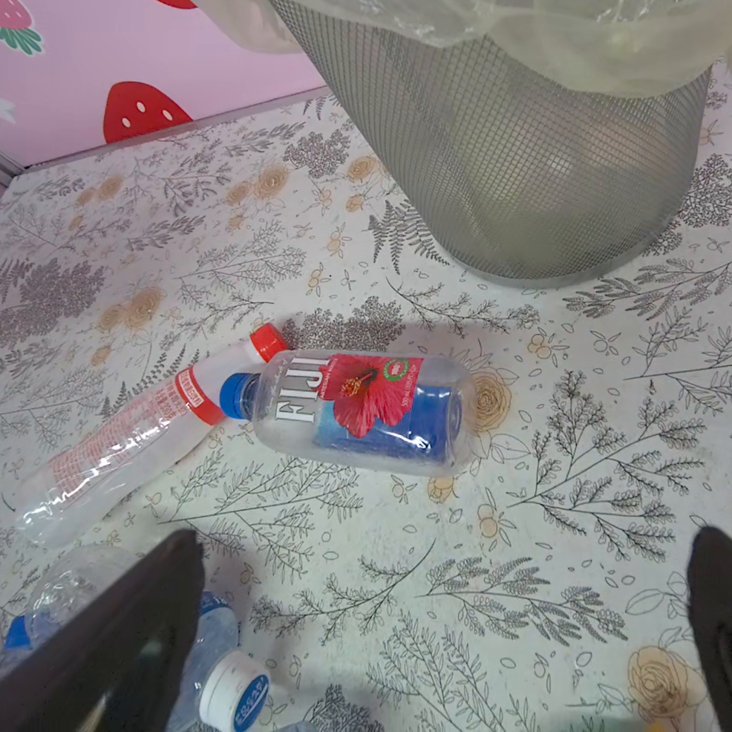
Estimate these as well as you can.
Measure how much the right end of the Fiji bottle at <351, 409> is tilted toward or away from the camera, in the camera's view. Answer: 33 deg toward the camera
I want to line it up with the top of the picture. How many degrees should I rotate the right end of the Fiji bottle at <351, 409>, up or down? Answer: turn it 8 deg up
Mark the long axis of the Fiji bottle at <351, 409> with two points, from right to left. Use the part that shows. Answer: <472, 427> and <220, 390>
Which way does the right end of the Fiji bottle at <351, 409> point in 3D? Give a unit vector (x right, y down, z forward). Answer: x=0.86, y=0.10, z=-0.51
